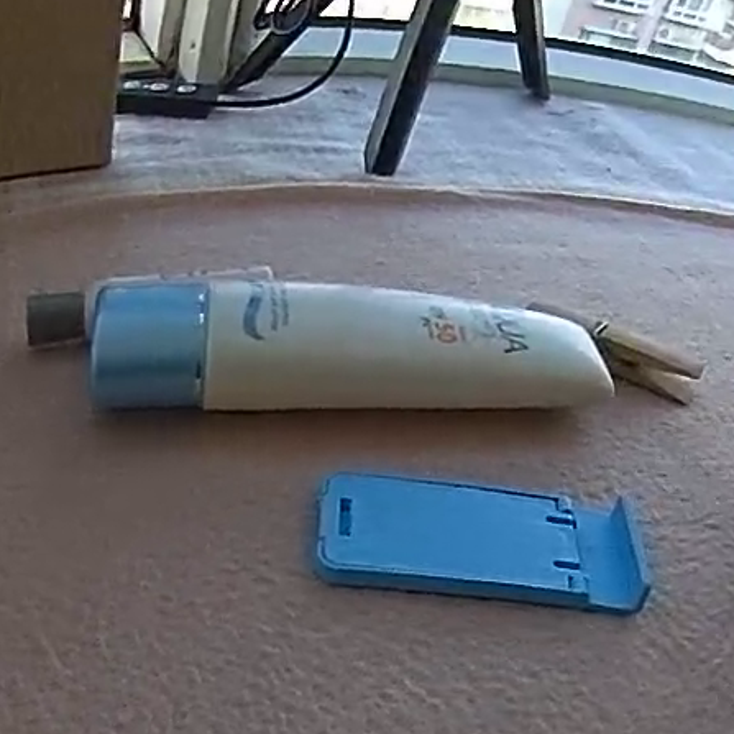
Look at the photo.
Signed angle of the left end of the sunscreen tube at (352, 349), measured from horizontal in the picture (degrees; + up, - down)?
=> 2
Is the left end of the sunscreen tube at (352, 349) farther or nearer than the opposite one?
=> Nearer.
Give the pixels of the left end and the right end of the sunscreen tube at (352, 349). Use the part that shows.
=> (89, 350) and (615, 373)
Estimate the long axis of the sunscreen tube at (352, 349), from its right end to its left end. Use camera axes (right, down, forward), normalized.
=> [-0.97, -0.07, -0.23]
